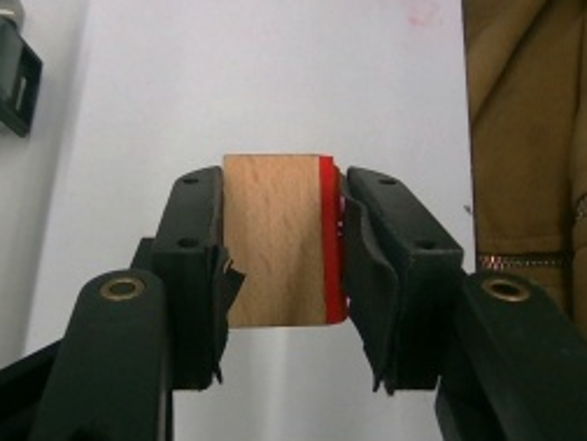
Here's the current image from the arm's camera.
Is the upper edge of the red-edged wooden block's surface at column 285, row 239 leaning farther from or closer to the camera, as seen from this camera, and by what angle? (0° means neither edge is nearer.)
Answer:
10 degrees farther from the camera
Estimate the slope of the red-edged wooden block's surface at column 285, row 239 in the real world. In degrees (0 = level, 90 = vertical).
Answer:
6 degrees
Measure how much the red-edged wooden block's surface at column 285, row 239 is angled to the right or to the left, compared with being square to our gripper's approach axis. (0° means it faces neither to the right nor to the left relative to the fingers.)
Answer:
2 degrees to the right
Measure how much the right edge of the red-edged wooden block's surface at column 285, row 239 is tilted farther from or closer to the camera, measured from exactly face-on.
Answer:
6 degrees farther from the camera
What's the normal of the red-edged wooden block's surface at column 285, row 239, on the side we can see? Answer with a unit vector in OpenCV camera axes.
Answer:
x=0.12, y=-0.20, z=-0.97
